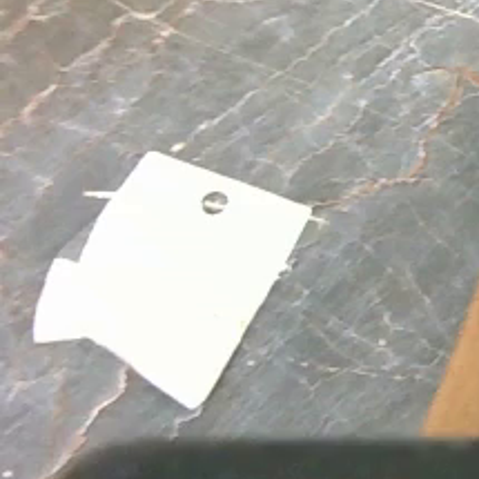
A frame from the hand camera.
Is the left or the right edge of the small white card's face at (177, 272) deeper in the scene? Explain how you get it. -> Normal (right, down, forward): [-0.27, -0.24, -0.93]
Result: Left
